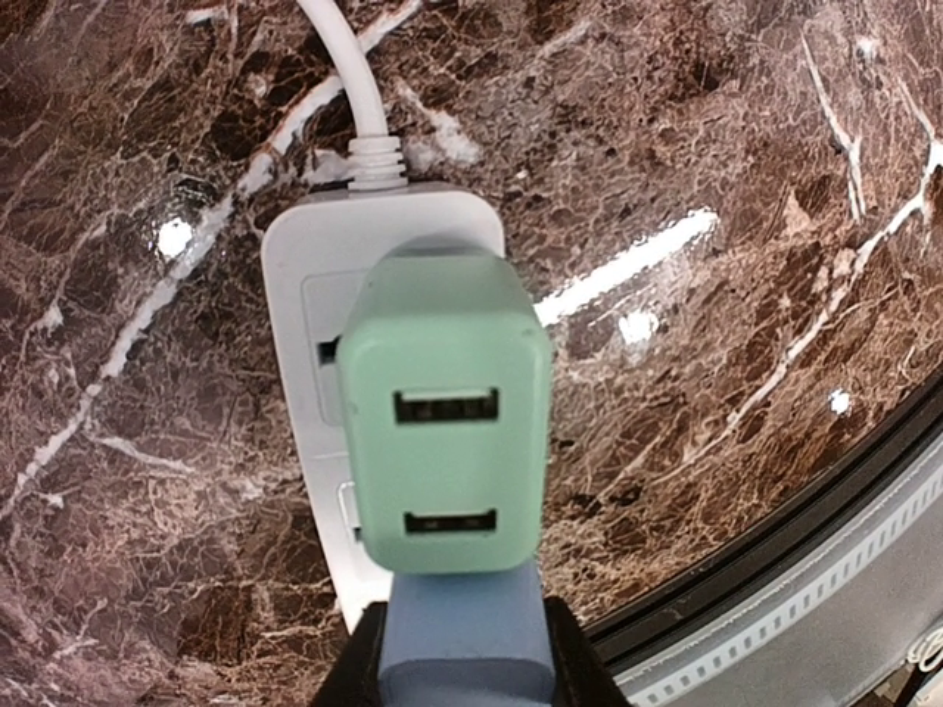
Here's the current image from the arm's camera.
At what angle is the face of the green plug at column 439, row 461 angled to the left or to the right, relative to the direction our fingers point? right by 3°
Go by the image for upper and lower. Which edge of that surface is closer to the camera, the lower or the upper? upper
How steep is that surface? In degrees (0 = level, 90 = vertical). 6°
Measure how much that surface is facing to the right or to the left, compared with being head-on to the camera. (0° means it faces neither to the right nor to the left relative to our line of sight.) 0°
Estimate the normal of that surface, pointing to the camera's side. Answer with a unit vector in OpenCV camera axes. (0.06, 0.37, -0.93)
